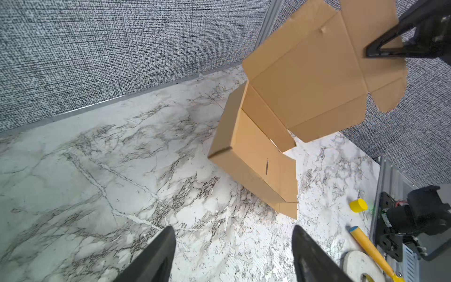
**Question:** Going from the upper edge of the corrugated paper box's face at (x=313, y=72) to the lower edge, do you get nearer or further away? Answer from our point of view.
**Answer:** Further away

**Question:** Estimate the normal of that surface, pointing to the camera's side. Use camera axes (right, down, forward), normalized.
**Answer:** [-0.20, 0.71, -0.68]

